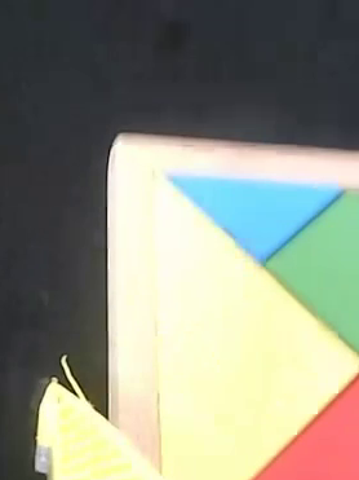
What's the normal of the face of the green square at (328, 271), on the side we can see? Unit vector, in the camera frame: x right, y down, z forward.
x=0.34, y=-0.31, z=-0.89
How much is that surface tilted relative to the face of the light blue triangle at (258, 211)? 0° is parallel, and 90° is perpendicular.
1 degree.
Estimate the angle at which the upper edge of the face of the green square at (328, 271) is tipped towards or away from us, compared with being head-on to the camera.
Away by 18 degrees.
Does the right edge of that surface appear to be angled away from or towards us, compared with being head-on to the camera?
Away.
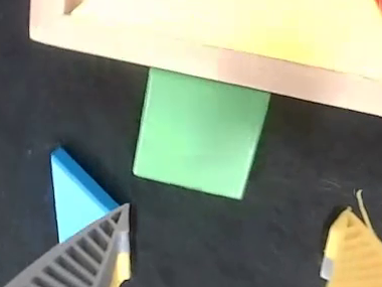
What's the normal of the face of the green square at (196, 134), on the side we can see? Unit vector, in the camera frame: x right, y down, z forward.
x=-0.11, y=0.37, z=-0.92
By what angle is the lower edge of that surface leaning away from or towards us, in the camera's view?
Away by 21 degrees.
